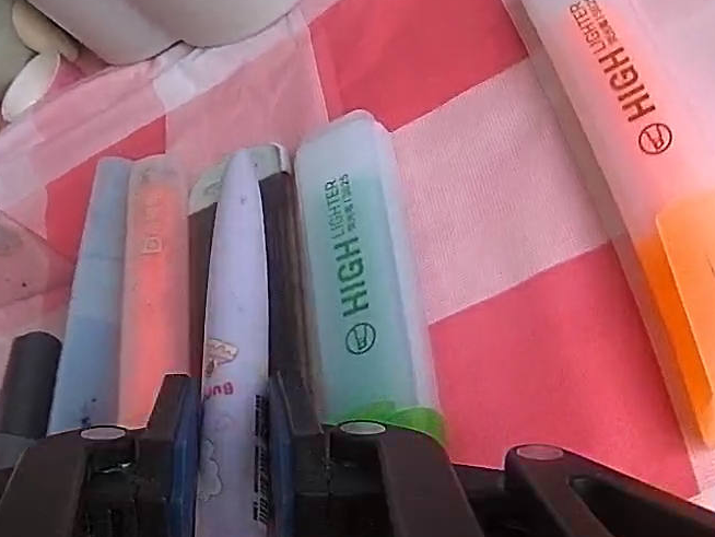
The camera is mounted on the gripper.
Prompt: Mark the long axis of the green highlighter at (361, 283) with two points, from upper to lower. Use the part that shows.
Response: (336, 116) and (382, 452)

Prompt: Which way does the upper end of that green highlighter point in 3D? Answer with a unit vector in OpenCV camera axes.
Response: x=-0.12, y=-0.84, z=0.53

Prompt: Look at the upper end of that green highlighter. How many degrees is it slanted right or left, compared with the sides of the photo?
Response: left by 8 deg

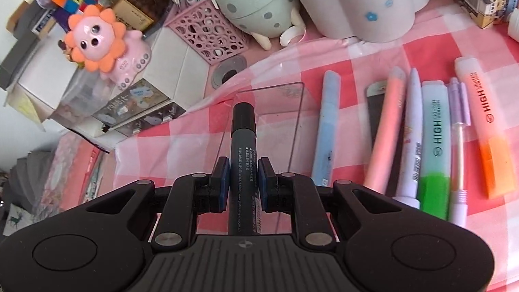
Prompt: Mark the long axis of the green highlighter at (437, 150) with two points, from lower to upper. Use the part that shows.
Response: (431, 219) and (433, 80)

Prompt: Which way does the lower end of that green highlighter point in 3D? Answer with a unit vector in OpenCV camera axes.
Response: x=-0.28, y=0.91, z=-0.29

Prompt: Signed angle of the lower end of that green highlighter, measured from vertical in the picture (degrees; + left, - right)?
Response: 1

